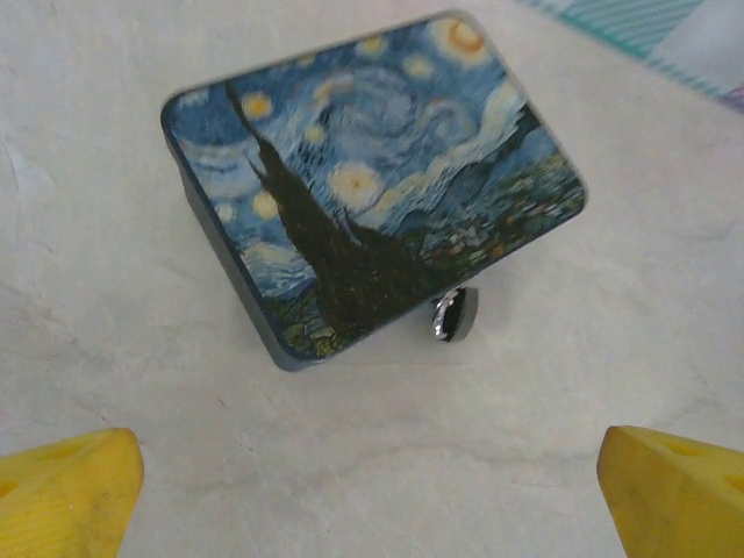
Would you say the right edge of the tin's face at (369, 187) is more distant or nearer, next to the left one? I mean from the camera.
more distant
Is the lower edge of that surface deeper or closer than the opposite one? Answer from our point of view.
closer
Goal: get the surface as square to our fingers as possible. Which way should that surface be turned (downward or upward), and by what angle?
turn it 41 degrees downward
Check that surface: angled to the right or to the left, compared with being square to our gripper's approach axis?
to the right
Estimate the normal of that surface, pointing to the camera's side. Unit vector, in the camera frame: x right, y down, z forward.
(0.25, -0.26, -0.93)
